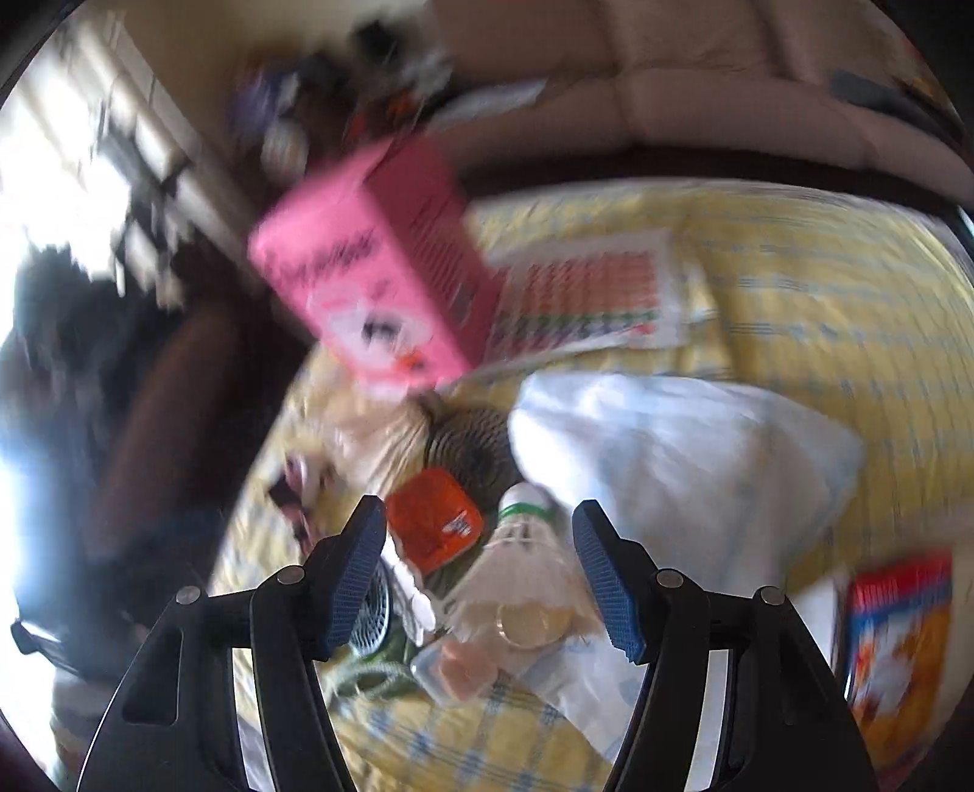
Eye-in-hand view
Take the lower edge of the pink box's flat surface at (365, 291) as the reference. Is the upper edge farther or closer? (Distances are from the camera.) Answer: closer
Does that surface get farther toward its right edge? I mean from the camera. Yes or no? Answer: no
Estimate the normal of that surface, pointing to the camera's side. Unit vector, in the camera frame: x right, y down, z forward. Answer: [-0.19, 0.81, -0.56]
